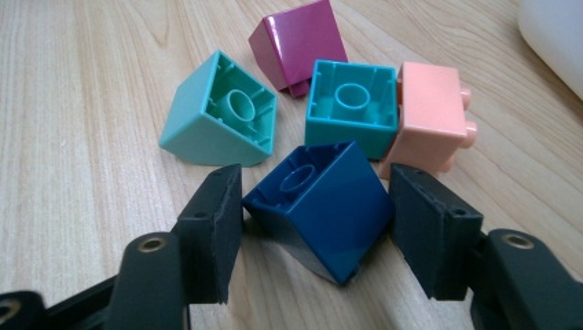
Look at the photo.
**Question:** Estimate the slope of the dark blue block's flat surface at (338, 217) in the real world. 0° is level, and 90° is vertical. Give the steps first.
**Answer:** Normal (right, down, forward): (0.54, 0.02, -0.84)
Up: (0.01, -0.52, -0.85)
Result: 45°

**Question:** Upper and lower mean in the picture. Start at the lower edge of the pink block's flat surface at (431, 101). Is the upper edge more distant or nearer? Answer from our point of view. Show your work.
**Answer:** Normal (right, down, forward): (-0.02, -0.49, -0.87)
Result: more distant

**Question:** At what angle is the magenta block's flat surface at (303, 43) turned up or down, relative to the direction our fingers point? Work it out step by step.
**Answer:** Normal (right, down, forward): (0.32, 0.12, -0.94)
Fingers: (-0.01, -0.29, 0.96)
Result: 10° up

